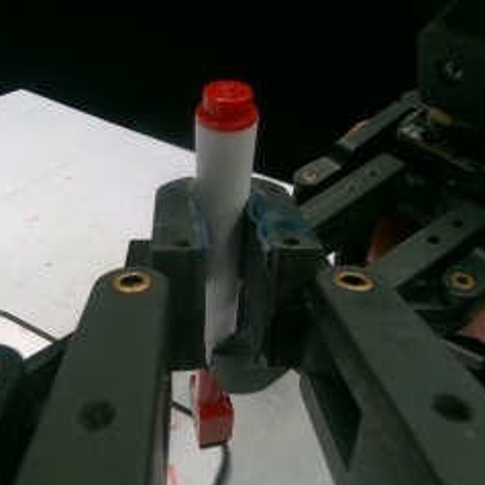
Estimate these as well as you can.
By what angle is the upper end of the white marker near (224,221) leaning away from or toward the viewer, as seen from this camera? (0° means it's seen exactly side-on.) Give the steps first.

Ends: upper (228,80); lower (220,358)
Axis, lower to upper (right, down, forward): [0.05, -0.88, -0.48]
Result: 29° toward

